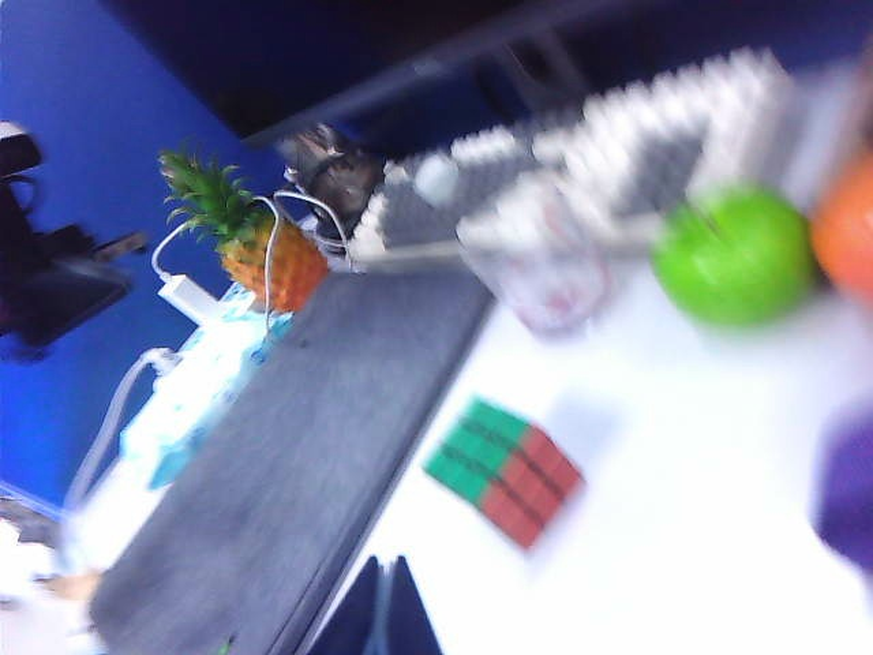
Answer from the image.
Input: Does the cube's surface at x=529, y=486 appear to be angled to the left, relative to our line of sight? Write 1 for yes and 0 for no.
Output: 0
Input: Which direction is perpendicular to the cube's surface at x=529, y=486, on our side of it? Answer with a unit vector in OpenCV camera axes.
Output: x=0.47, y=0.25, z=-0.85
